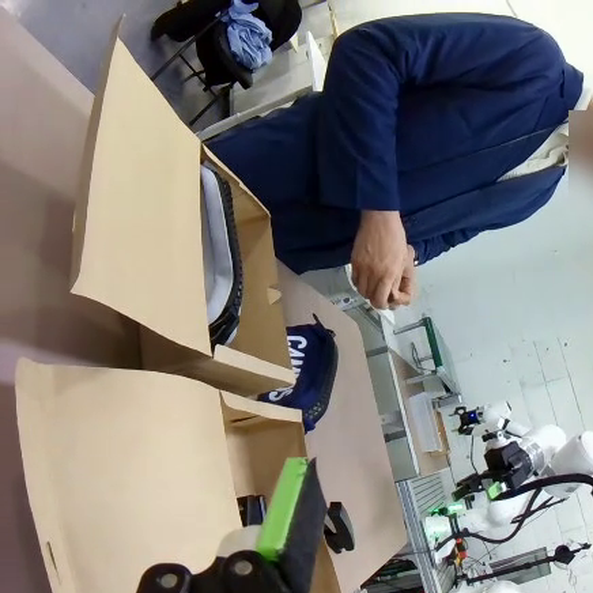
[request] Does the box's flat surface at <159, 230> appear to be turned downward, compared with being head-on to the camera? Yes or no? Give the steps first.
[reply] Normal (right, down, forward): x=0.94, y=-0.23, z=-0.24
Result: No.
